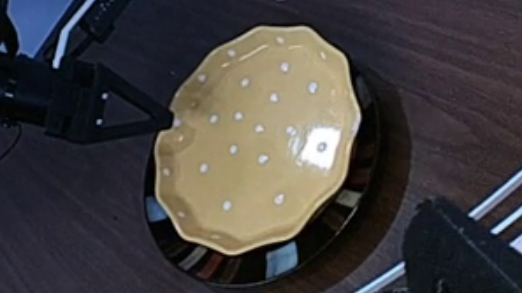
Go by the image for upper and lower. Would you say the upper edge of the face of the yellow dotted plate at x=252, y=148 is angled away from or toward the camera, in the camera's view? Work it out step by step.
Normal (right, down, forward): x=-0.54, y=-0.31, z=-0.78
Result: away
